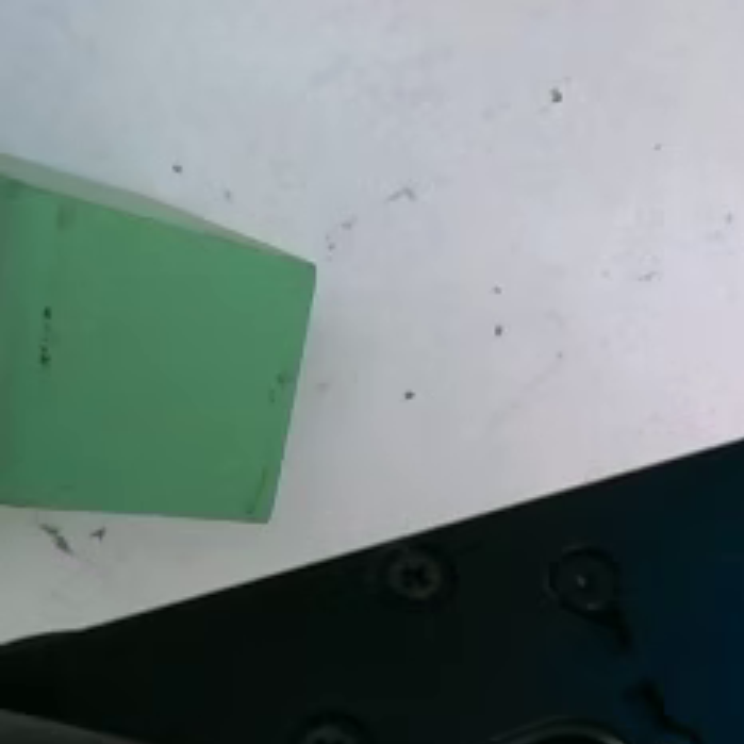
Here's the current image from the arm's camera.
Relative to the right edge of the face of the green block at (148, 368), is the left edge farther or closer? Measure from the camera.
closer
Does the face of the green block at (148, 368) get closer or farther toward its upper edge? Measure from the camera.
closer
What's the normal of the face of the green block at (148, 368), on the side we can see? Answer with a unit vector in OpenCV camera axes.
(0.59, 0.28, -0.76)
